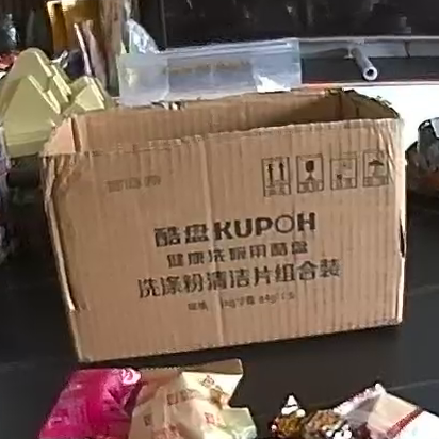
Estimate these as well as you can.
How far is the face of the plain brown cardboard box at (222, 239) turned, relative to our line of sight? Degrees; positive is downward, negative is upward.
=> 22
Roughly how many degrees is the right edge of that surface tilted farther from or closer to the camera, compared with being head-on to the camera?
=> 5 degrees farther.
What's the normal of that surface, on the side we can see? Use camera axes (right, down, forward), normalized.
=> x=0.07, y=0.35, z=-0.94
